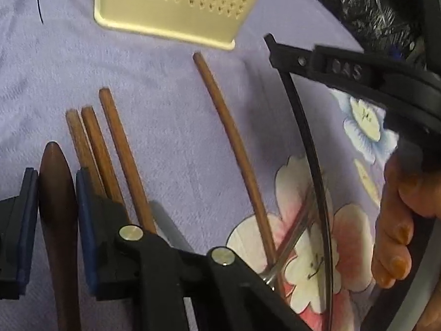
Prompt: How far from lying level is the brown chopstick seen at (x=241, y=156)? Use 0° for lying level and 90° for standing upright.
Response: 1°

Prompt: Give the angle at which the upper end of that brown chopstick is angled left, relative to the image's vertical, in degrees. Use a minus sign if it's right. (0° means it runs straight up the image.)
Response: 20

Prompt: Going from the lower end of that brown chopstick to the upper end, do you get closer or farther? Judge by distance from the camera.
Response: farther

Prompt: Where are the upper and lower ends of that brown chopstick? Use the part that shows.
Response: (x=195, y=52) and (x=273, y=265)

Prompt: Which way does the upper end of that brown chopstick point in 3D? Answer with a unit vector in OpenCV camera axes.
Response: [-0.33, -0.89, 0.31]

